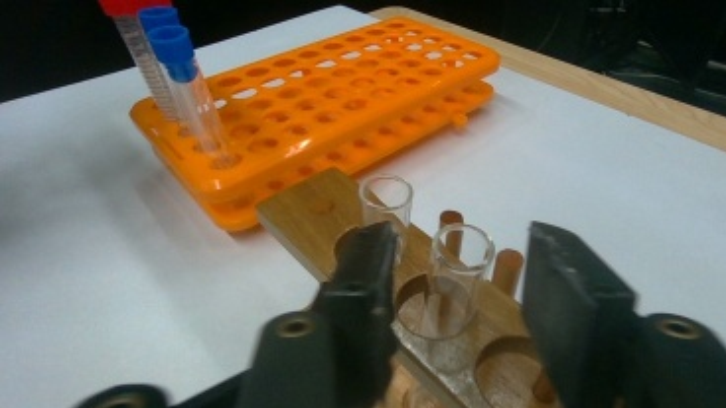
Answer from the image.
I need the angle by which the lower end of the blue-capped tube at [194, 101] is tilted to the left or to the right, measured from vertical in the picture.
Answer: 23° right.
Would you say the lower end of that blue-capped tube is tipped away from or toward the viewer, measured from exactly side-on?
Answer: Away.
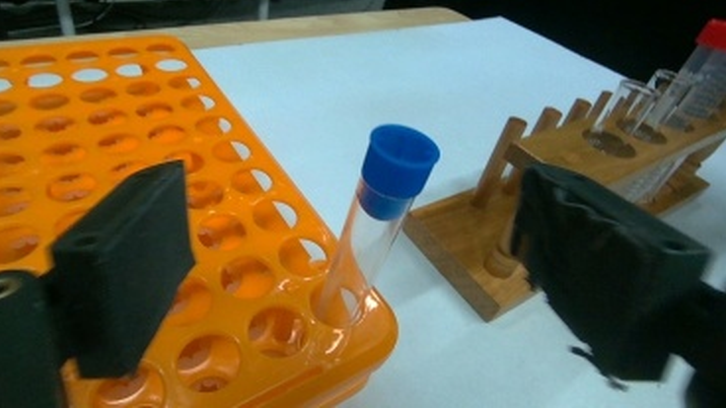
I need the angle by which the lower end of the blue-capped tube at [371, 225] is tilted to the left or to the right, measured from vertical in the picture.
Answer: 22° left.
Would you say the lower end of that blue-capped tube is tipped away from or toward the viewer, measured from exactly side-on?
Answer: Away.
